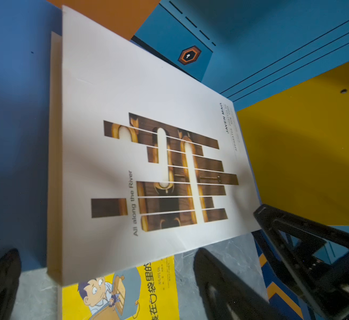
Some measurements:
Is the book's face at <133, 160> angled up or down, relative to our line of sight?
Up.

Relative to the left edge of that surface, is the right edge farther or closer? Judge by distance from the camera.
Farther.

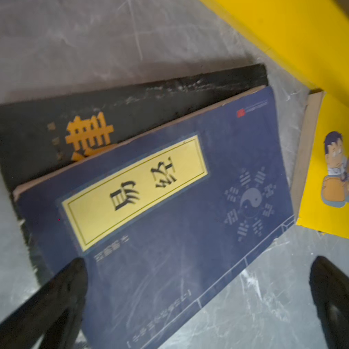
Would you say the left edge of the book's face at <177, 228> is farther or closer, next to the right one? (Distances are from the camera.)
Closer.

